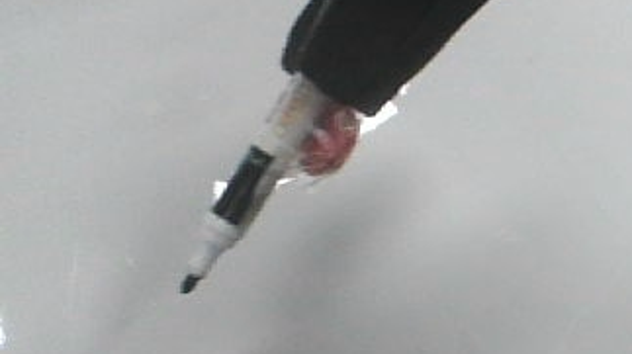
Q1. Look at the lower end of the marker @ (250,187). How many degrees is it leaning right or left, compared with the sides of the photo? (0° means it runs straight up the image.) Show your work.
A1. Ends: lower (182,291); upper (316,85)
Result: Left by 33°.

